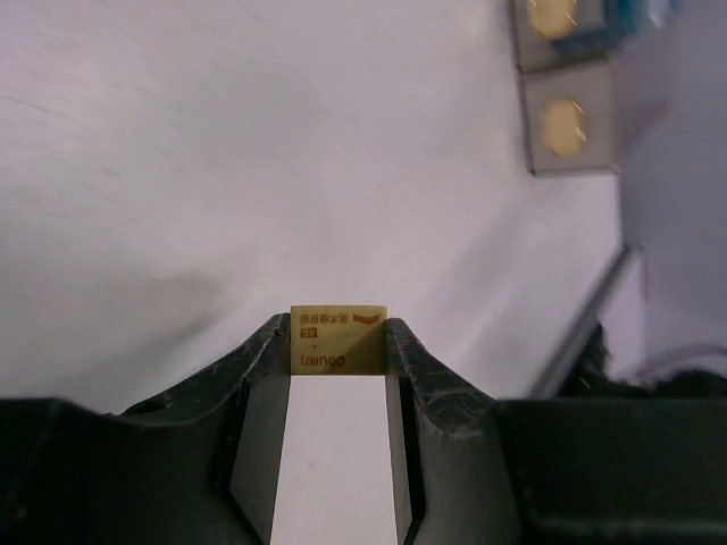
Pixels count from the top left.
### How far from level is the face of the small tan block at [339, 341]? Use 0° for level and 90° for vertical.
46 degrees

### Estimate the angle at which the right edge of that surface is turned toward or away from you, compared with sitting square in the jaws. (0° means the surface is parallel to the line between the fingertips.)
4 degrees away from me

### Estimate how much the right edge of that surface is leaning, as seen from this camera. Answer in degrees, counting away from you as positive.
1

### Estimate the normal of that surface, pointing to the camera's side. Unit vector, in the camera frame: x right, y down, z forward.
x=0.08, y=-0.01, z=-1.00

